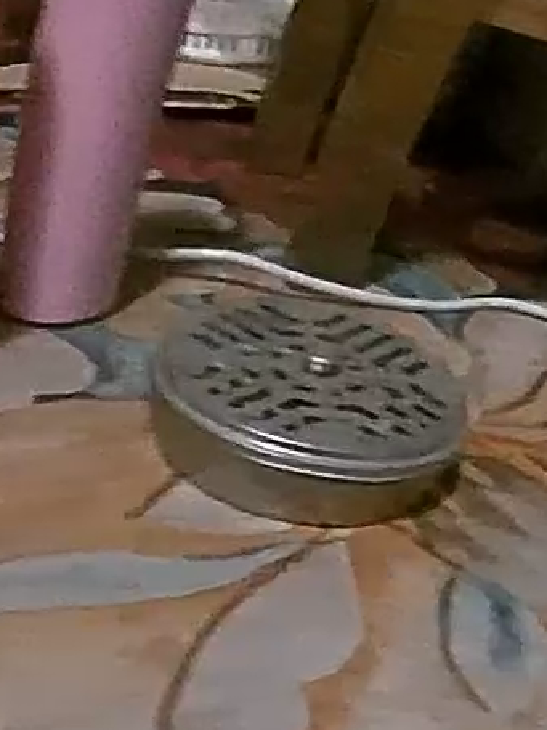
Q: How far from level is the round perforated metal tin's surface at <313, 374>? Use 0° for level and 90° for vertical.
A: 2 degrees
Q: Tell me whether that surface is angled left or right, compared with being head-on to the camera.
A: right
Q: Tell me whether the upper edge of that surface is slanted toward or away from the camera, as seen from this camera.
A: away
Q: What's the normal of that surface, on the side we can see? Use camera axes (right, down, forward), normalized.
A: [0.22, -0.84, -0.50]
